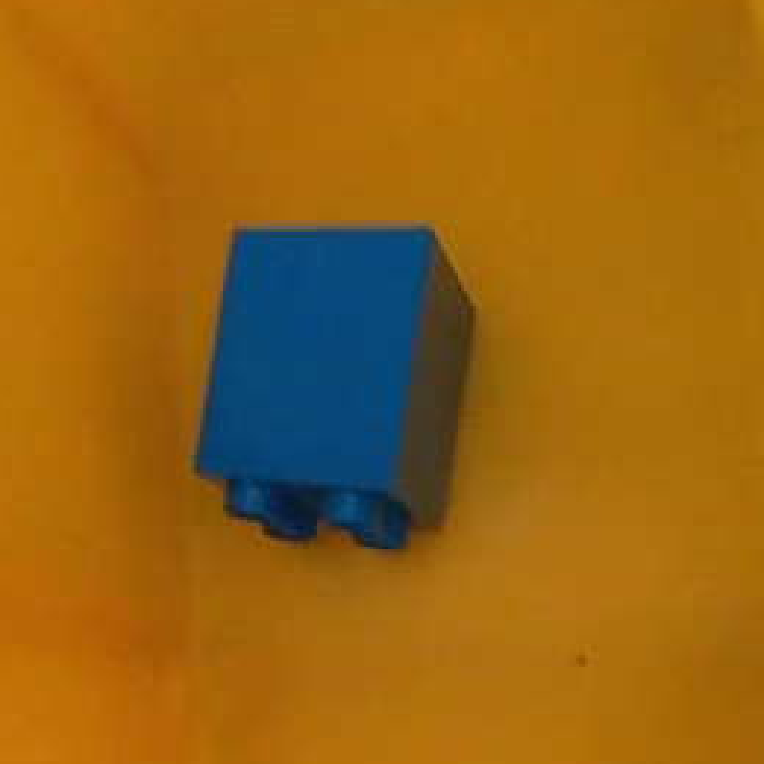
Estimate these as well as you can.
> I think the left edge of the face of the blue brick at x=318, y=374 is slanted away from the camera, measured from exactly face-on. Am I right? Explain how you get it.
Normal (right, down, forward): x=-0.22, y=-0.30, z=-0.93
Result: yes
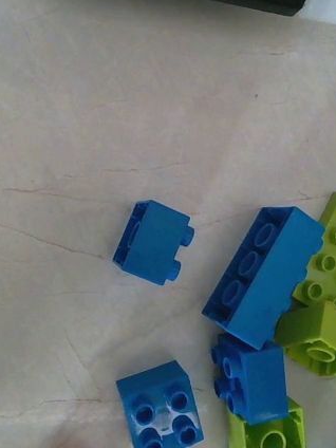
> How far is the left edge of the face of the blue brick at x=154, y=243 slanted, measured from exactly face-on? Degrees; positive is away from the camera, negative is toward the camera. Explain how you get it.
Normal (right, down, forward): x=0.22, y=0.03, z=-0.97
Result: -11
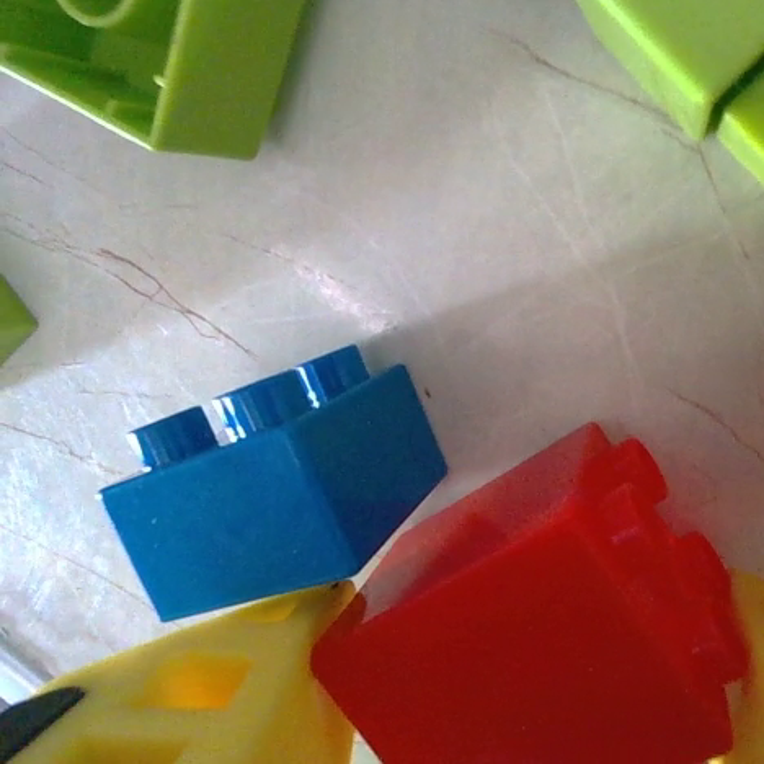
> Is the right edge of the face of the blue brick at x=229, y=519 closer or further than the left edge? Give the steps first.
Normal (right, down, forward): x=-0.40, y=0.21, z=-0.89
Result: closer
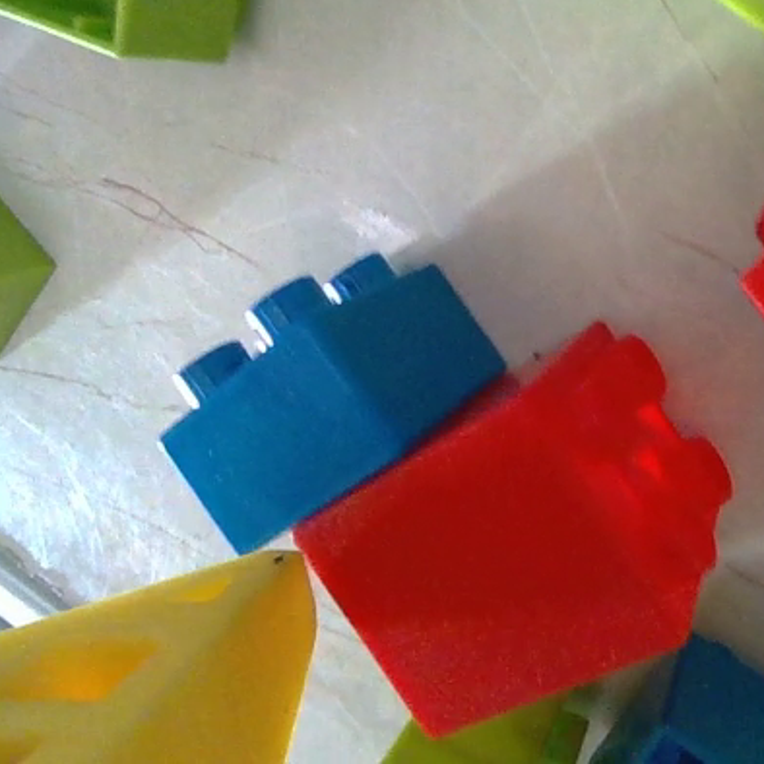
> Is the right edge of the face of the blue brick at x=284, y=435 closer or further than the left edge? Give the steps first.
Normal (right, down, forward): x=-0.53, y=0.28, z=-0.80
Result: closer
